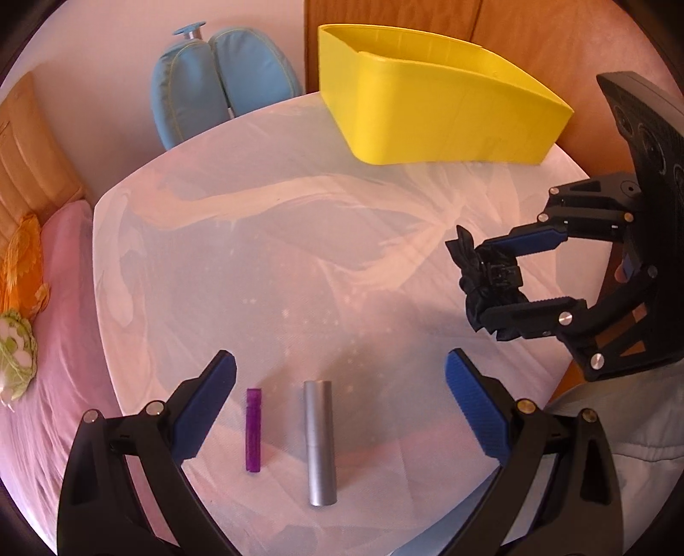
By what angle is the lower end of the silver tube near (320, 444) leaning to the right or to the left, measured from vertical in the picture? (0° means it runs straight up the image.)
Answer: Right by 4 deg.
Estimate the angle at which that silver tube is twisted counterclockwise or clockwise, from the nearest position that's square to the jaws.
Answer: CCW by 5 deg.
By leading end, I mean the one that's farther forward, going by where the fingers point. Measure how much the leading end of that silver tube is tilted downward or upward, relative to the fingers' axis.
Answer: Up by 49 deg.
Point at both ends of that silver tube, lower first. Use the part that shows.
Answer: (325, 506) and (316, 381)
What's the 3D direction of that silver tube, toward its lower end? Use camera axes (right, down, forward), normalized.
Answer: x=0.07, y=0.89, z=-0.44
